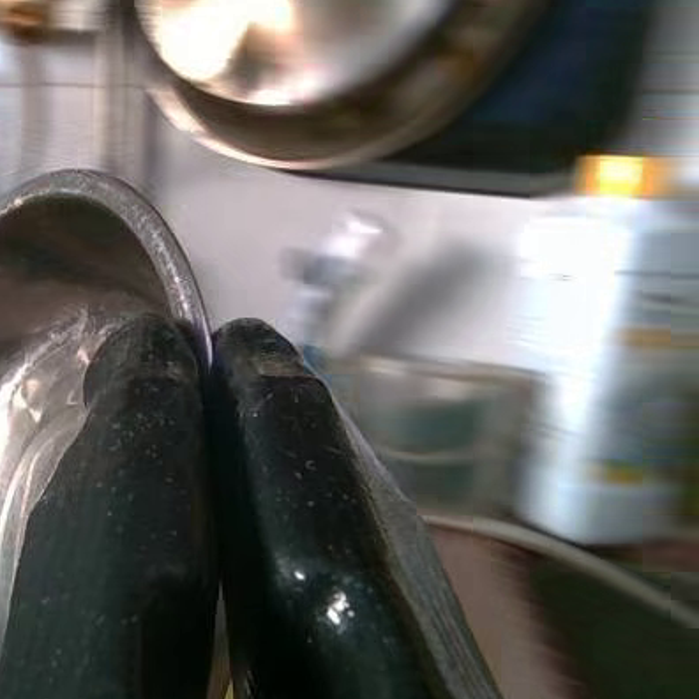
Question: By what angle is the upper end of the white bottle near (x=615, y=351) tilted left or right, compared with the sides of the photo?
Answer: 2° right

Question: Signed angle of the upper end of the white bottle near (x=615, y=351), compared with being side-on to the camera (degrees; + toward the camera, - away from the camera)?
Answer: 8

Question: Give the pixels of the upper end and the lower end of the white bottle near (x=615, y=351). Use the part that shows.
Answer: (x=620, y=156) and (x=609, y=549)

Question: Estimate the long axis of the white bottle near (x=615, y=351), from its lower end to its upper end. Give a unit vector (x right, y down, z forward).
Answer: x=0.01, y=-0.99, z=-0.14

